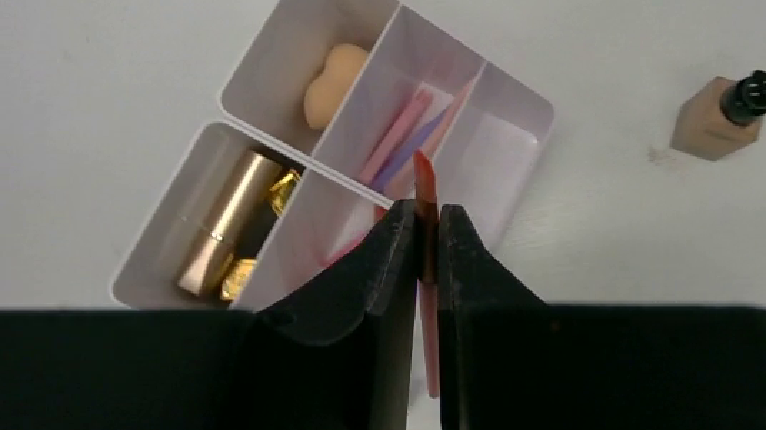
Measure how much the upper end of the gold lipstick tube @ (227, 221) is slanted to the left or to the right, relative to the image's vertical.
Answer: right by 27 degrees
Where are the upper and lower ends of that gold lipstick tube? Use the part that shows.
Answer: (261, 155) and (191, 292)
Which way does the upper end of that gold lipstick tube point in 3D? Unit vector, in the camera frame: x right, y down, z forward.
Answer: x=0.43, y=-0.90, z=-0.01
